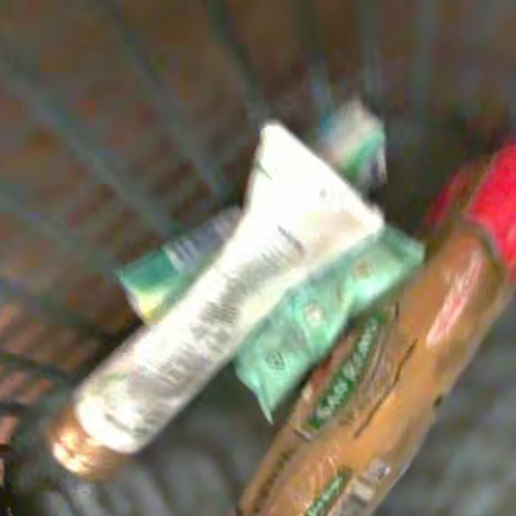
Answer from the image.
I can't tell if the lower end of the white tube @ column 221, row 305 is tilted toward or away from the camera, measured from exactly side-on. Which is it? away from the camera
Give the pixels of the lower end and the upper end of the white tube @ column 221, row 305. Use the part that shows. column 100, row 443 and column 336, row 173
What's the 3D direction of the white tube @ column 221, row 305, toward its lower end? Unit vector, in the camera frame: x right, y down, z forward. (-0.65, 0.75, 0.13)
